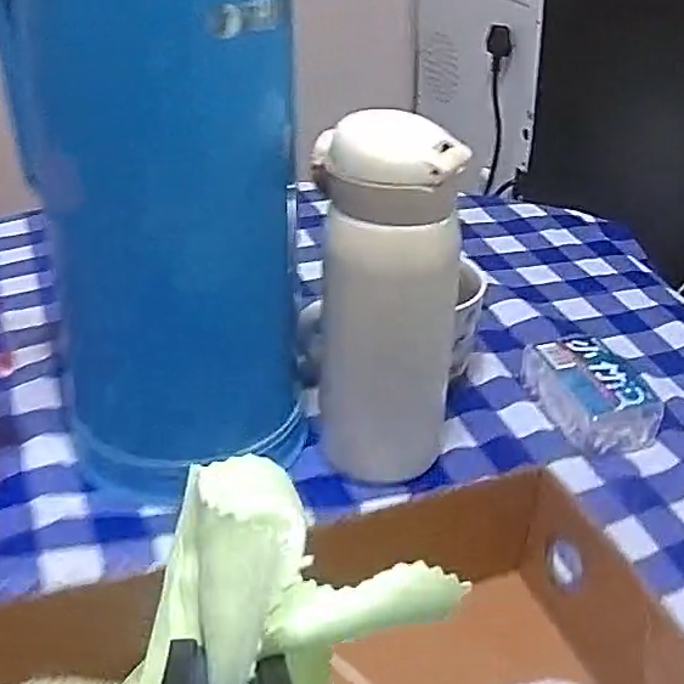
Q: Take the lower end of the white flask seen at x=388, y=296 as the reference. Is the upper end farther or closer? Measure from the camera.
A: Closer
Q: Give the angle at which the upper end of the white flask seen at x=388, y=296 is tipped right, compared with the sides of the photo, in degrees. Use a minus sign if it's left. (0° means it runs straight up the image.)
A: 2
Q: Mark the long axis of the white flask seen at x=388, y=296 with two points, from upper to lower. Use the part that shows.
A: x=393, y=109 and x=379, y=483
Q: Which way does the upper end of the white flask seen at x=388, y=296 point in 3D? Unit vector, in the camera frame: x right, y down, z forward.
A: x=0.01, y=-0.86, z=-0.51
